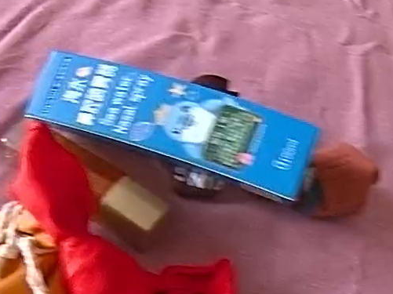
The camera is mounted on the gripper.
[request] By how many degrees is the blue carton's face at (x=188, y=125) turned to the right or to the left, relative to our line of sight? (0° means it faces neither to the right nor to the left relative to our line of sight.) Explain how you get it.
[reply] Normal (right, down, forward): [-0.12, -0.23, -0.97]
Result: Left by 8°.
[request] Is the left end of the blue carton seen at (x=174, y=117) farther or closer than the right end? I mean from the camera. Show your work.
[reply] Ends: left (x=35, y=78); right (x=310, y=169)
Axis, right to left (right, down, forward): [-0.92, -0.35, 0.20]
Result: Farther.
